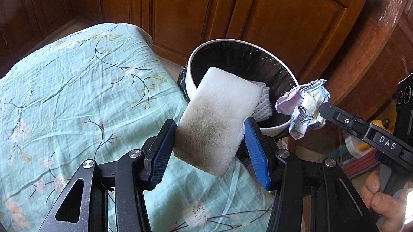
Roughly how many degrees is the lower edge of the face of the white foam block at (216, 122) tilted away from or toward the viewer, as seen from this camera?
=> Toward by 10°.
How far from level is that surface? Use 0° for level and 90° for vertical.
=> 20°.
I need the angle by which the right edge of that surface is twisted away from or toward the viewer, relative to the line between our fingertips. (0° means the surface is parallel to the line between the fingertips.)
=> Toward by 1°.
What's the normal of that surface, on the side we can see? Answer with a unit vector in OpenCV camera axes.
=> (-0.01, -0.21, -0.98)
